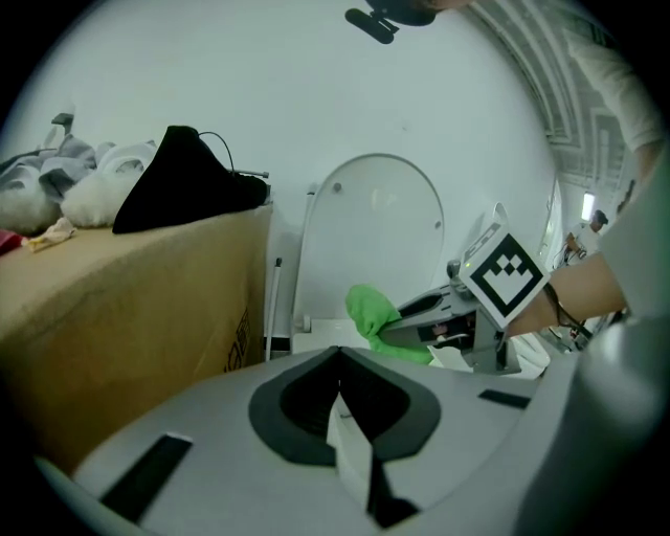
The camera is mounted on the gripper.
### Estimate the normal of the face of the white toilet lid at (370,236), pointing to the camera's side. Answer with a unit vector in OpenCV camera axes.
(0.25, 0.31, -0.92)

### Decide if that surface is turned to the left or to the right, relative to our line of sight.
to the right

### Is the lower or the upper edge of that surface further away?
the lower edge

